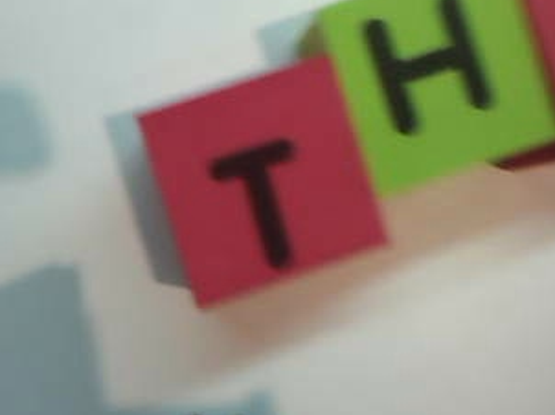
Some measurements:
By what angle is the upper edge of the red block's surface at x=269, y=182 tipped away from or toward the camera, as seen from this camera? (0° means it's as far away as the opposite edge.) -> toward the camera by 1°
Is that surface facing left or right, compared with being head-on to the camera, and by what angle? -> right by 4°
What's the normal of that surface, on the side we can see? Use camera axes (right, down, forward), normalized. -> [0.07, 0.05, -1.00]
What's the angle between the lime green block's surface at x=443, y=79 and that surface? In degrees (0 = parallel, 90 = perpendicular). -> 0°
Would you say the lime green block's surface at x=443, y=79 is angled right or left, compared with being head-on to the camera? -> right
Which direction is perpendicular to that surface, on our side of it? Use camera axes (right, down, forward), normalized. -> [0.07, 0.05, -1.00]
